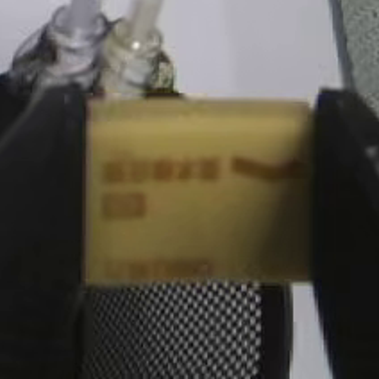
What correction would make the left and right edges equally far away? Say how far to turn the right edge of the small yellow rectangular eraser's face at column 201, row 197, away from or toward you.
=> turn it 3° toward me
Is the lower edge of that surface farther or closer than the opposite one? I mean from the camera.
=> farther
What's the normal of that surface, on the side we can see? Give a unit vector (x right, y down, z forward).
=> x=0.04, y=0.25, z=-0.97
